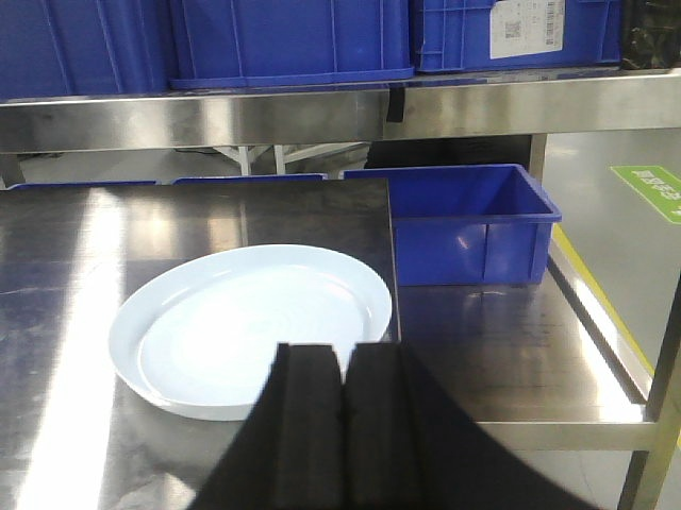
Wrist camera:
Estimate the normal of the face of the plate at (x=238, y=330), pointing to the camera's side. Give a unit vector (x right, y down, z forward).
[-0.05, -0.85, -0.52]
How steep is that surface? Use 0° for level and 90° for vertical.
3°
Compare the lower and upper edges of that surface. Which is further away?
Upper
